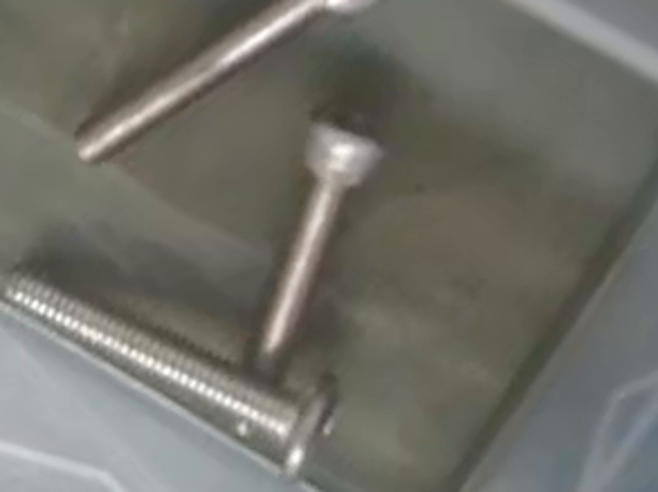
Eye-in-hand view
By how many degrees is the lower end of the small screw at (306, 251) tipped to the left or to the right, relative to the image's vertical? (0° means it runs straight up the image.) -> 19 deg left.
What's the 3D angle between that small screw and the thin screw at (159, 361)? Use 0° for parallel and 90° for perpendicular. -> 85 deg.
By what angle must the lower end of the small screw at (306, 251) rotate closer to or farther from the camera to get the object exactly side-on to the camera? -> Turn it 25 deg closer to the camera.
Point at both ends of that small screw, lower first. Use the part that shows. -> (263, 375) and (349, 128)
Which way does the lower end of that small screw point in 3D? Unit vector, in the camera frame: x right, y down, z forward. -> [-0.32, 0.85, 0.42]
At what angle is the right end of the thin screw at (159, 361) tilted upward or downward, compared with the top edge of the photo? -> 26 deg down.
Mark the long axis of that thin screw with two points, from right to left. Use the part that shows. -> (320, 441) and (4, 285)
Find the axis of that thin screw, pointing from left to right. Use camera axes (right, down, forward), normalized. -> [0.91, 0.40, 0.08]
